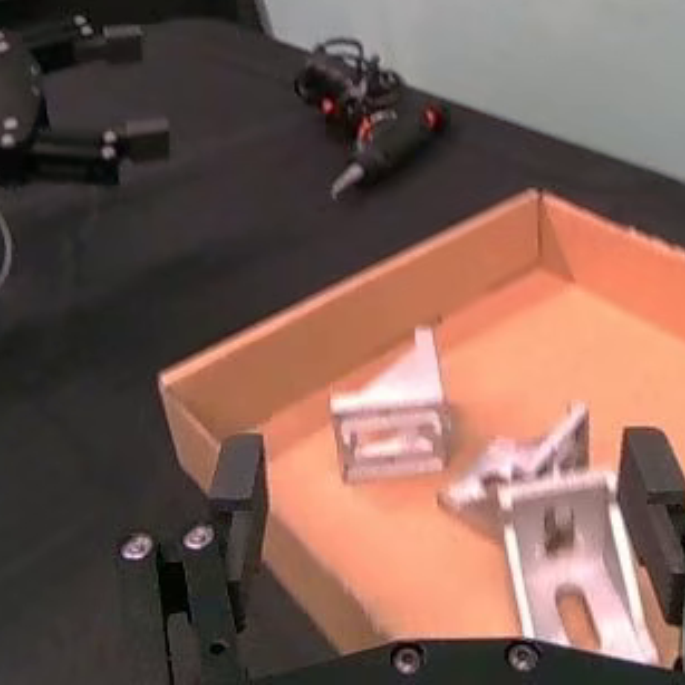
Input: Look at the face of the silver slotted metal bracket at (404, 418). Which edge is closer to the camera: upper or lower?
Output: upper
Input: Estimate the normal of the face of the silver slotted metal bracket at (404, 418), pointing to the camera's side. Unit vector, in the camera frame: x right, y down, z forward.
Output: [0.03, 0.72, -0.70]
